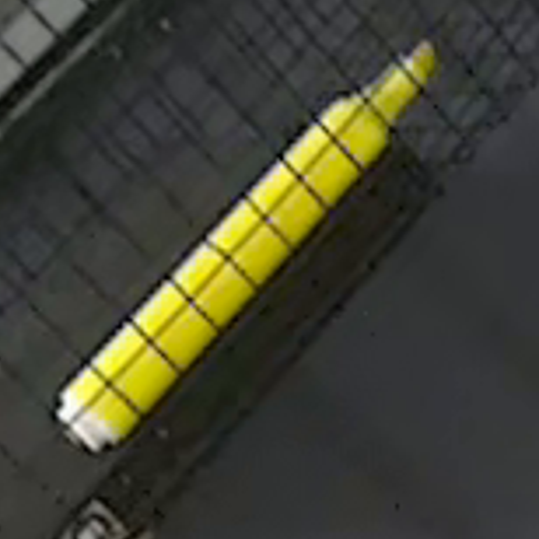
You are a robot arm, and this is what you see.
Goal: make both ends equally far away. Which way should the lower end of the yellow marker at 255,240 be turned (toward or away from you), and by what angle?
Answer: Turn it away from me by 18 deg.
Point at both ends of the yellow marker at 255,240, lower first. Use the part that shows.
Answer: 72,437 and 432,50
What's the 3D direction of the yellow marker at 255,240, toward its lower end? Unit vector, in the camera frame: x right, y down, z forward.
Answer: [-0.65, 0.70, -0.31]
